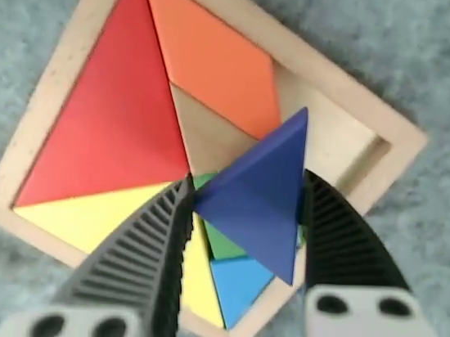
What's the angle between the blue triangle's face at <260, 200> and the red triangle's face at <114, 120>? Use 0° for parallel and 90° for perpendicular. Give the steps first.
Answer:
Normal (right, down, forward): (-0.09, 0.51, -0.86)
Other normal: (-0.06, 0.37, -0.93)
Result: 9 deg
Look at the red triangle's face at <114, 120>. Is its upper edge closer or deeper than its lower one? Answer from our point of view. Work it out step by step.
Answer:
Normal (right, down, forward): (-0.06, 0.37, -0.93)
Result: closer
